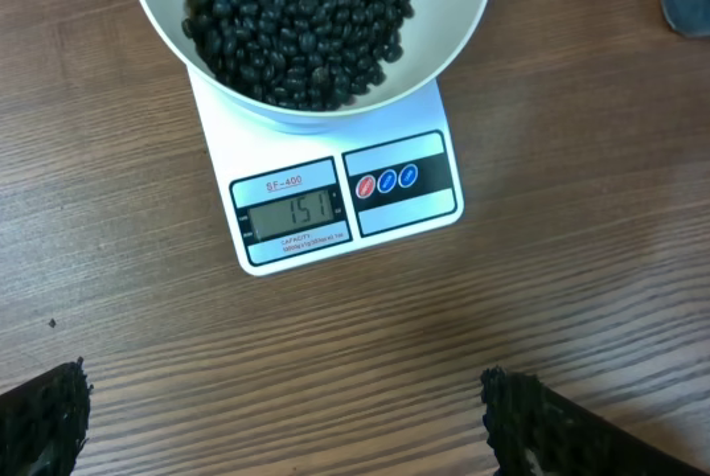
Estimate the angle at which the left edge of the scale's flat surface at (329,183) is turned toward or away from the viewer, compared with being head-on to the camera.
toward the viewer by 10 deg
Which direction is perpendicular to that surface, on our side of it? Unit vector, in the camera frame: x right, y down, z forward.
x=0.23, y=0.09, z=-0.97
